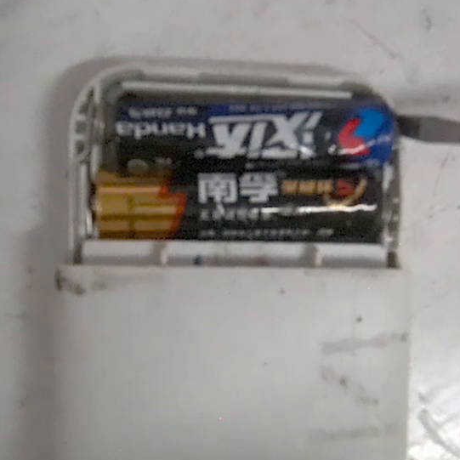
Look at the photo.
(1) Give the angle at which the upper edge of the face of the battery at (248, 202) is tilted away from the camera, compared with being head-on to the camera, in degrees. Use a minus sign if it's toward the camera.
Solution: 4
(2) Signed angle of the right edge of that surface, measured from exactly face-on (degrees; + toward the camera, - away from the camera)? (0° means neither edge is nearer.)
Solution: -7
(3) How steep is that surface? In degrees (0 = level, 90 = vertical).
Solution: 1°
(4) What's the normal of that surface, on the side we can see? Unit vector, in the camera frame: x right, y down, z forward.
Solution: (0.08, -0.03, -1.00)
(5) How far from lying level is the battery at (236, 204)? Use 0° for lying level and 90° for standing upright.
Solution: 0°
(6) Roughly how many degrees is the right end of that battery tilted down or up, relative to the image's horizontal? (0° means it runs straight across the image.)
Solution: Up by 3°
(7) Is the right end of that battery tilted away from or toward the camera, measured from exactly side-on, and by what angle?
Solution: Away by 6°
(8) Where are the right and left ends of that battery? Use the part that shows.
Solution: (383, 196) and (92, 213)
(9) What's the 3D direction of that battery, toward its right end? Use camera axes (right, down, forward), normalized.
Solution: (1.00, -0.06, 0.08)
